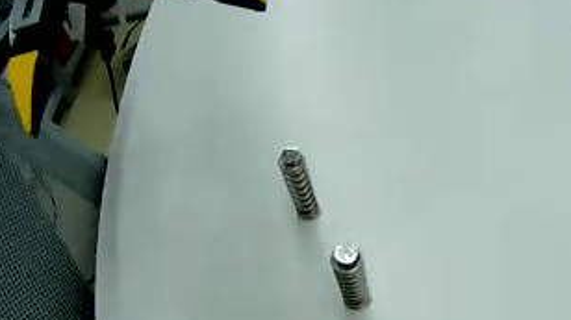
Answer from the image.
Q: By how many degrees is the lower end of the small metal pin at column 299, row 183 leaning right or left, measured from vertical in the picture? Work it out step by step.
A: Ends: lower column 311, row 219; upper column 287, row 148
Result: 19 deg right
